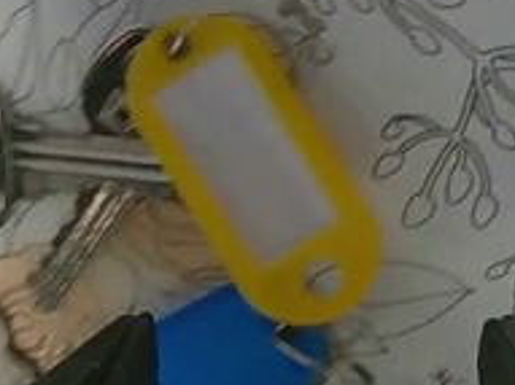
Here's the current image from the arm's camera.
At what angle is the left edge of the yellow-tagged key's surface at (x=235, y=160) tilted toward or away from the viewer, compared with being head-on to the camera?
Away by 9 degrees.
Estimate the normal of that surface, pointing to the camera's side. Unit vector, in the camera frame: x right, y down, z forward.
x=-0.14, y=0.16, z=-0.98
